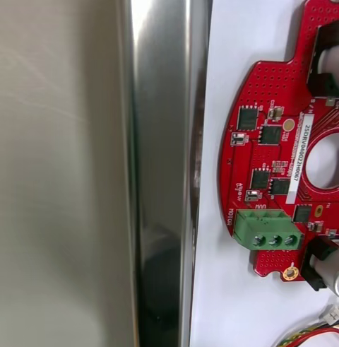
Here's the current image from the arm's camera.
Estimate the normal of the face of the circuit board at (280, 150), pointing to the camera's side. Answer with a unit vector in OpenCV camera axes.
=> x=0.20, y=0.21, z=-0.96
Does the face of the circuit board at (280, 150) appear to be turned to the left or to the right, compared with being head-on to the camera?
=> Right
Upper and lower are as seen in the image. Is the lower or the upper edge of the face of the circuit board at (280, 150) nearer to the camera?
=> Upper
